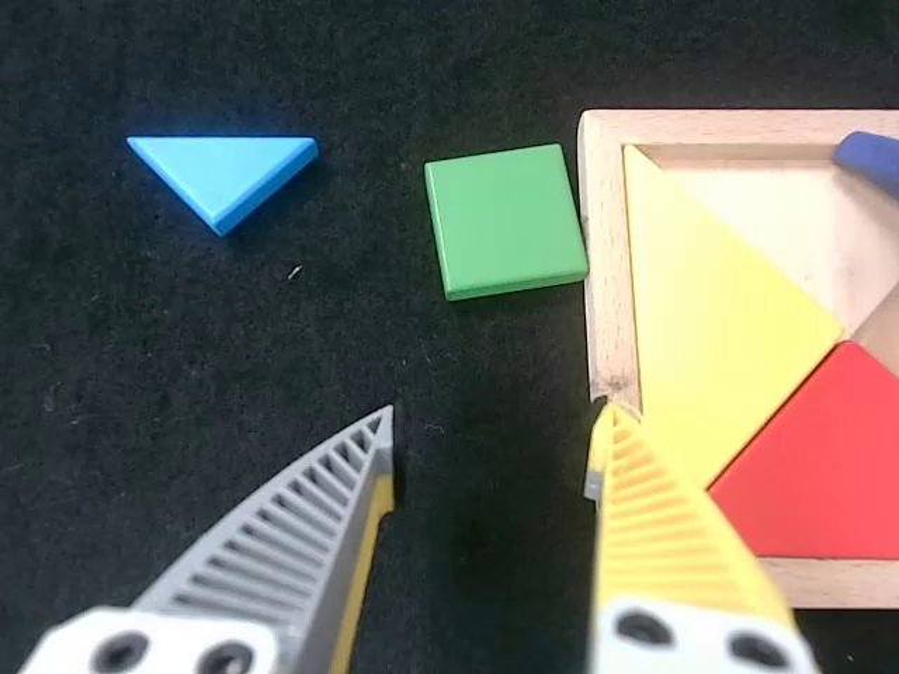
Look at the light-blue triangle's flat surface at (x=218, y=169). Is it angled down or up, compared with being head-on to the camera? up
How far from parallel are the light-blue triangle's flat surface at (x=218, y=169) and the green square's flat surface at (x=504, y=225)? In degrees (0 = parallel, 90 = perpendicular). 3°
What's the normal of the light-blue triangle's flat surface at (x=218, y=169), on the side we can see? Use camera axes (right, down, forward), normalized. x=0.03, y=-0.27, z=-0.96
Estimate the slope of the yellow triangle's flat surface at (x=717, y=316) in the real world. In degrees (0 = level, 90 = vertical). 1°
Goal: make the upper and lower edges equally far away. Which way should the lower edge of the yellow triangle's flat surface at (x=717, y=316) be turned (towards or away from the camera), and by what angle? turn it away from the camera by 16°
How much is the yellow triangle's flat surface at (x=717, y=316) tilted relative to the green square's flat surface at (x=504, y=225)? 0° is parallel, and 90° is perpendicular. 1°
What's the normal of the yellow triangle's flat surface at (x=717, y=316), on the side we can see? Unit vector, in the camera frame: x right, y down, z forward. x=0.04, y=-0.23, z=-0.97
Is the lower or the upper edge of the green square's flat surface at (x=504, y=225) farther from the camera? the upper edge
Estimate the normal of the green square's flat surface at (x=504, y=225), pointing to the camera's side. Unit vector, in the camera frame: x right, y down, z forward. x=0.03, y=-0.22, z=-0.98
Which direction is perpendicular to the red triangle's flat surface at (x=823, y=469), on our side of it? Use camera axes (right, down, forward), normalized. x=0.04, y=-0.19, z=-0.98
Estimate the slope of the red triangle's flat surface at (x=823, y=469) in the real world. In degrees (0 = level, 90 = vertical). 2°
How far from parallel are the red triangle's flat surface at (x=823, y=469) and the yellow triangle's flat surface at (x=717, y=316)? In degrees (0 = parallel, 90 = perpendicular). 2°
